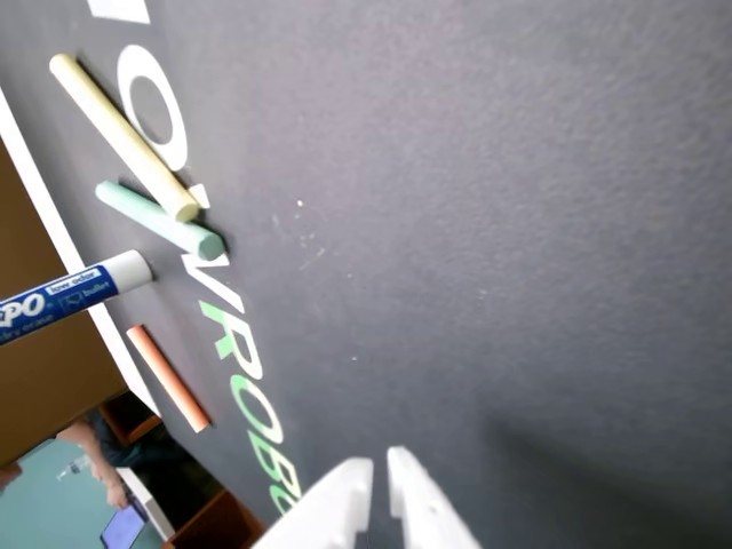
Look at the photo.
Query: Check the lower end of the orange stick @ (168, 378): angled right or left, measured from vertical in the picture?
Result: Right
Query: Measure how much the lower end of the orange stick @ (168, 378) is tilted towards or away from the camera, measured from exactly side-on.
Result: 6° towards the camera
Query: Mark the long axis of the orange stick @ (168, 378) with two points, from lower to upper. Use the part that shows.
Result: (203, 428) and (132, 327)
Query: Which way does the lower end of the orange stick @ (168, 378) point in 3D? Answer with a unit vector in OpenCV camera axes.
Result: (0.59, 0.81, -0.04)
